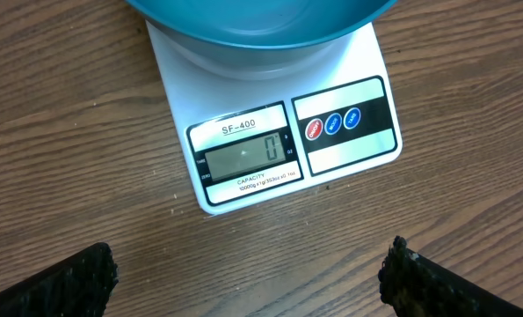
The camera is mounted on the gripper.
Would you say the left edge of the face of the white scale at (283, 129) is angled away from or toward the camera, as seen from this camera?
Toward the camera.
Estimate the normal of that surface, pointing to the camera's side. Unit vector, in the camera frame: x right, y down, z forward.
(0.13, 0.04, -0.99)
